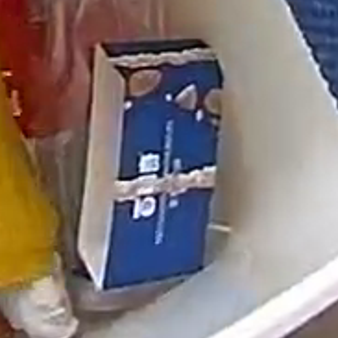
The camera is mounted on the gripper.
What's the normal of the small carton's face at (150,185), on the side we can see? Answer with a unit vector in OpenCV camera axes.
[0.64, 0.11, -0.76]
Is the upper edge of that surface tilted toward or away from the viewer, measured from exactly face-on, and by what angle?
Toward by 10°
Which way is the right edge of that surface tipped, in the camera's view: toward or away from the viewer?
Away
